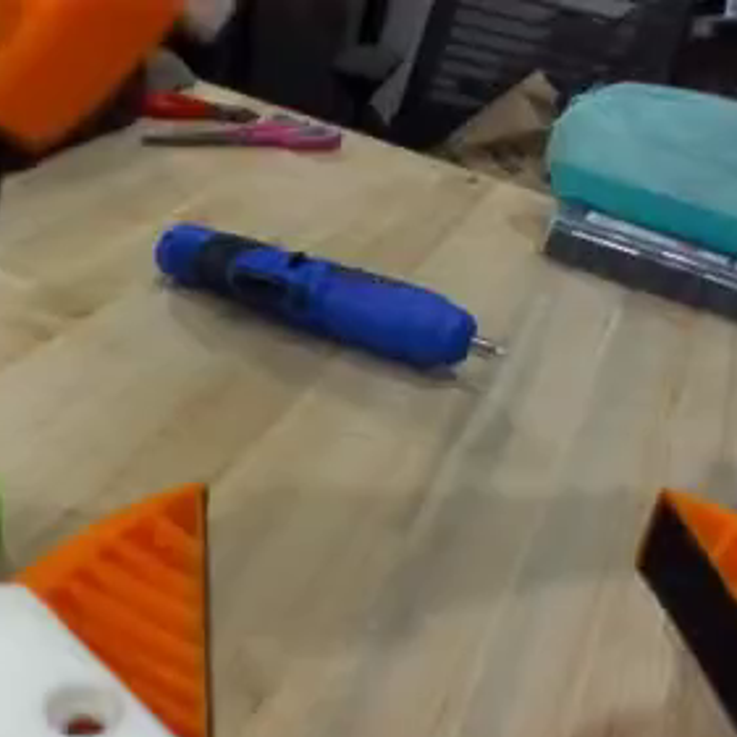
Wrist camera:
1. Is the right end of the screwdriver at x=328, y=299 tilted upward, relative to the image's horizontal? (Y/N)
N
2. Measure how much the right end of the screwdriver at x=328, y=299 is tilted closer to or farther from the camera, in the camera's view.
closer by 11 degrees
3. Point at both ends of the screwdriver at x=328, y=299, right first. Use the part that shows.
x=503, y=355 and x=158, y=243
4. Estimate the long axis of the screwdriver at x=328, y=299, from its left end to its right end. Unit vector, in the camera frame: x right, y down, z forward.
(0.94, 0.33, -0.13)
